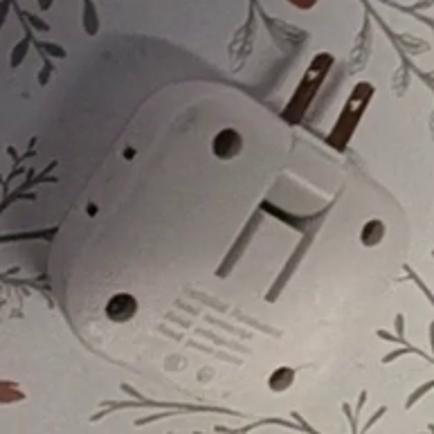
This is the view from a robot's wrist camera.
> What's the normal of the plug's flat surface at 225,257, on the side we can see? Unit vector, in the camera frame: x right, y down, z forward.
x=0.41, y=0.28, z=-0.87
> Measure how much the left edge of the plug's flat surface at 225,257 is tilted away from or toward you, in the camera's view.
26 degrees toward
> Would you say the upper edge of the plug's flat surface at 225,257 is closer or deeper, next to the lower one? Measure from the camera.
closer
